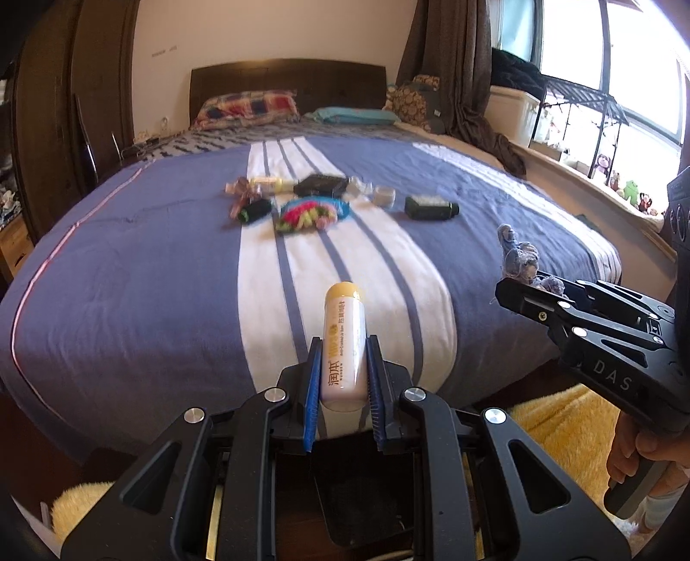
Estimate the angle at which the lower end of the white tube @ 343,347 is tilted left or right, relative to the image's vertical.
0°

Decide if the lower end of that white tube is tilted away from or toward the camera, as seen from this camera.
toward

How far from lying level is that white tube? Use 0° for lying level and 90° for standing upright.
0°

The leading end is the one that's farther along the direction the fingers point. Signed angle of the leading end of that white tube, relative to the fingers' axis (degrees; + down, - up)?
-24

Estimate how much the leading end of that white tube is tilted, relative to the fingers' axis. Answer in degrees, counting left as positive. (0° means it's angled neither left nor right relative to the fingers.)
0

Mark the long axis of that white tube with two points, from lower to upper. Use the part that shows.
343,412 and 343,282

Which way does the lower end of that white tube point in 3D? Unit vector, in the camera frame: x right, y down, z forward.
(0.00, 0.63, -0.77)

